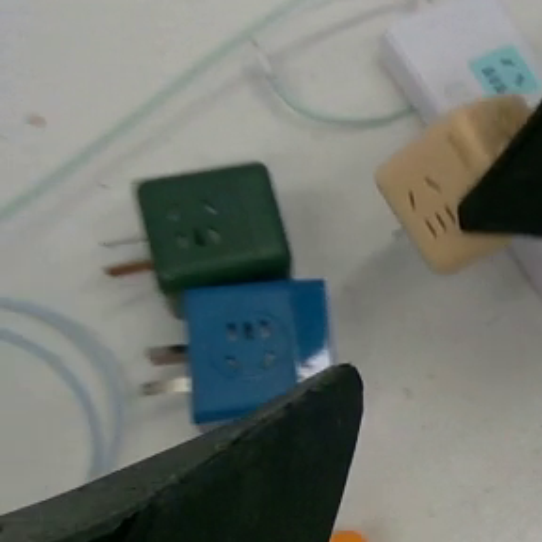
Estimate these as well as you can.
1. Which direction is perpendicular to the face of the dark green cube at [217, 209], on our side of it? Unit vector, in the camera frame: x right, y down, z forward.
x=0.02, y=-0.32, z=-0.95
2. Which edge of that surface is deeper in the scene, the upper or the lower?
upper
